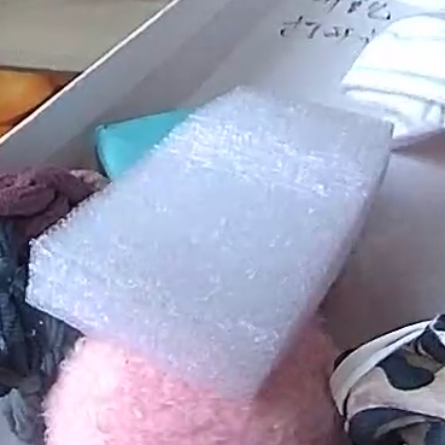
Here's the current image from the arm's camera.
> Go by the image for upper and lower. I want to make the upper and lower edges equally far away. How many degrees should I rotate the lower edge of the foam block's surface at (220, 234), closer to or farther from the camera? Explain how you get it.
Normal (right, down, forward): (0.14, -0.67, -0.73)
Result: Turn it 42 deg farther from the camera
